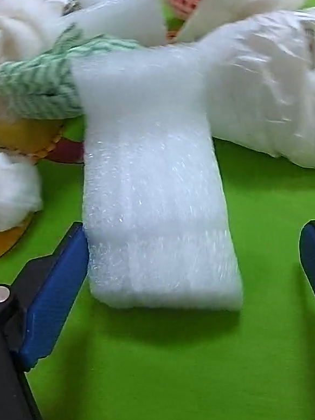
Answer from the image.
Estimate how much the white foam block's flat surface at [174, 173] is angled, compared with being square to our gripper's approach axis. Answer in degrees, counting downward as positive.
-43
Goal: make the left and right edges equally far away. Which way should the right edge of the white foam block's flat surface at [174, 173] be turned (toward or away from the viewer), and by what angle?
Turn it away from the viewer by 4°
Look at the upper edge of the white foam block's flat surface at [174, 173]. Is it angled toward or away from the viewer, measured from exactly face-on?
Away from the viewer
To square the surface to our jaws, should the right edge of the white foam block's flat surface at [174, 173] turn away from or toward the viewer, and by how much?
Turn it away from the viewer by 1°
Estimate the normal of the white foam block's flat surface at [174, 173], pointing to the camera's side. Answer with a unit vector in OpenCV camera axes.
x=-0.12, y=-0.28, z=-0.95
